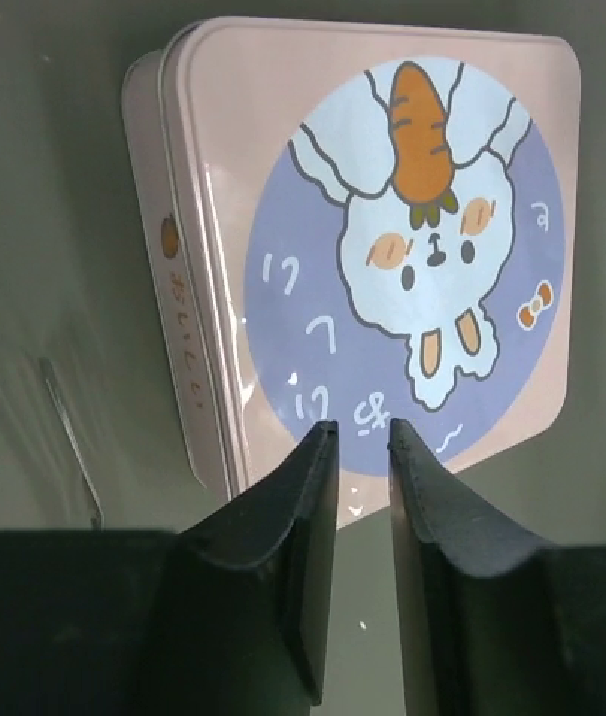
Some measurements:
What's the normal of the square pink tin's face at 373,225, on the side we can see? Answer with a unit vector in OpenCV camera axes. (0.44, 0.25, -0.86)
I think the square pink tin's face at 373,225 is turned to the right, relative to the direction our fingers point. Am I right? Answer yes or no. Yes.
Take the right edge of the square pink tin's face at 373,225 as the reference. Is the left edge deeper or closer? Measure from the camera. Closer.
